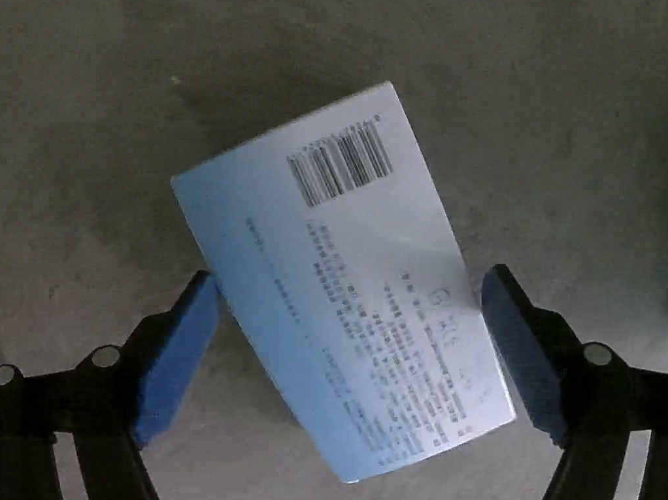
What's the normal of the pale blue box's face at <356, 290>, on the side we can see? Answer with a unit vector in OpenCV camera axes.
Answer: [-0.05, 0.24, -0.97]
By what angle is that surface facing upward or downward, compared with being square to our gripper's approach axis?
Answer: Up by 12°
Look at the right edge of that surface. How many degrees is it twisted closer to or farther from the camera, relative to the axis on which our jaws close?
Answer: Closer by 1°
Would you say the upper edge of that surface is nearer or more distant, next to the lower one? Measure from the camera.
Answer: Nearer
